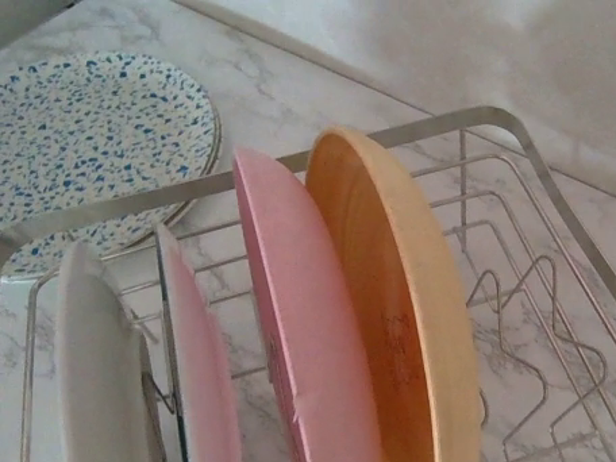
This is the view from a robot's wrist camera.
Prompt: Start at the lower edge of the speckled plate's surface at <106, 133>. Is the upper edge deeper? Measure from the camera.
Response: yes

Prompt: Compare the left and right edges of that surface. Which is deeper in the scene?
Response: left

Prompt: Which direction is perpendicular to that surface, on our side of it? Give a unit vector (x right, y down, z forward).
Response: (-0.21, -0.61, -0.76)

